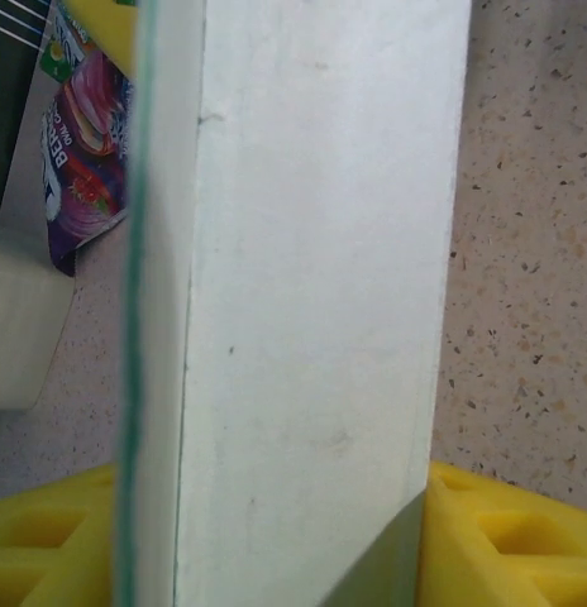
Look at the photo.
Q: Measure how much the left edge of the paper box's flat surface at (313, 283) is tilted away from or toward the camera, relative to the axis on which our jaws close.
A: 18 degrees toward
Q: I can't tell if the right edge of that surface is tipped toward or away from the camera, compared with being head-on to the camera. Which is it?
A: away
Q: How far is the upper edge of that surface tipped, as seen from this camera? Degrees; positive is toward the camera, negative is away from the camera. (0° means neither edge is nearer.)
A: 1
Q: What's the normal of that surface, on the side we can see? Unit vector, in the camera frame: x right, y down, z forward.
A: (0.33, 0.06, -0.94)
